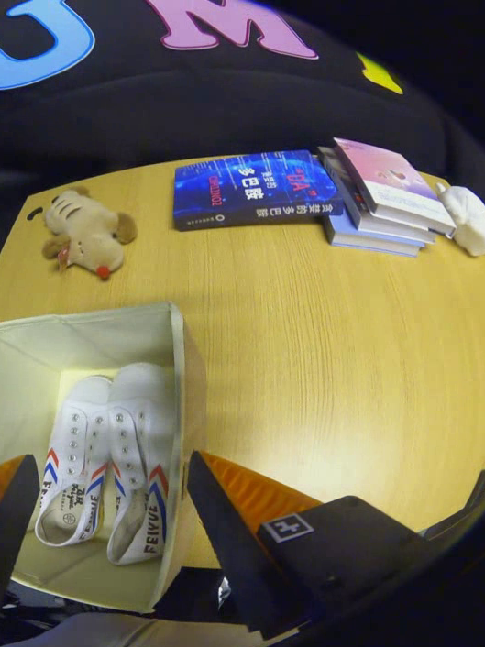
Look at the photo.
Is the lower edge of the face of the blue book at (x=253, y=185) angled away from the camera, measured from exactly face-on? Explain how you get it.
Normal (right, down, forward): [-0.14, -0.42, -0.90]
Result: no
